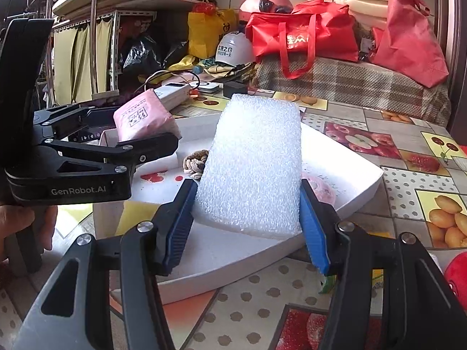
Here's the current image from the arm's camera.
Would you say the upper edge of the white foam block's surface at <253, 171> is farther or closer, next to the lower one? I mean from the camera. Farther.
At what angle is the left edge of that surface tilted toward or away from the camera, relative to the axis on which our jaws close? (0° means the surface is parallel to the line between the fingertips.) 0 deg.
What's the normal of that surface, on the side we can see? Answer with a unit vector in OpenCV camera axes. x=-0.05, y=-0.43, z=-0.90
